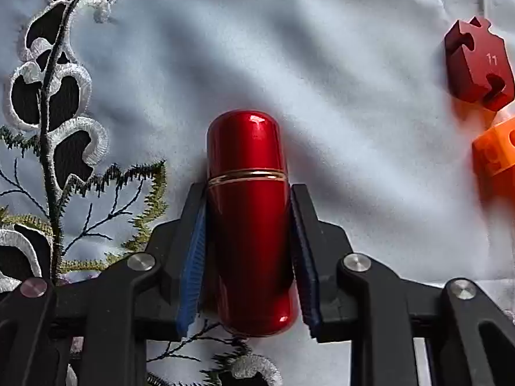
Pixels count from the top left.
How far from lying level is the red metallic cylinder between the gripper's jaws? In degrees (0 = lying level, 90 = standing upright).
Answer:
6 deg.
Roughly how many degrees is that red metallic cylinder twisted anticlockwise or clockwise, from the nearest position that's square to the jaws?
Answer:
Anticlockwise by 4 deg.
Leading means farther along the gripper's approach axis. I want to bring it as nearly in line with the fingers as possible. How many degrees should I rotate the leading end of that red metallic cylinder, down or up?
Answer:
Turn it down by 58 deg.
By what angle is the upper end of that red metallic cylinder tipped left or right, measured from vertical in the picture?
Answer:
Left by 4 deg.
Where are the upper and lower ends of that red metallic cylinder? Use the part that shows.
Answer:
(243,110) and (258,336)
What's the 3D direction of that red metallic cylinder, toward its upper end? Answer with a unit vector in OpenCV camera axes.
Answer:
(-0.07, -1.00, 0.03)
